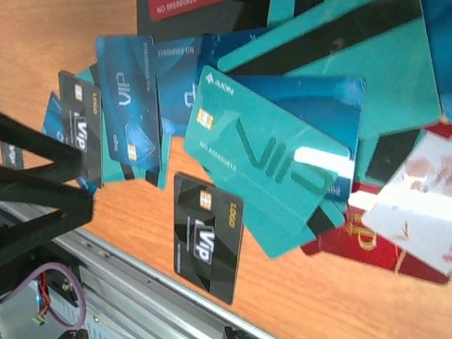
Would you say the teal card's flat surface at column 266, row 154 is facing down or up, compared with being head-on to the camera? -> down
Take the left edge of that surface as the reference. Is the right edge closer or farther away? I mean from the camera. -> closer
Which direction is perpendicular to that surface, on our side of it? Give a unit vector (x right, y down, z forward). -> [-0.61, 0.31, -0.73]
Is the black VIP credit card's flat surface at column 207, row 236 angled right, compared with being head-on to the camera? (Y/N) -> N
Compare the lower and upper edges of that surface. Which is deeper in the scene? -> the lower edge
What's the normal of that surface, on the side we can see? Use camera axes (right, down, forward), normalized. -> [-0.57, 0.30, -0.76]
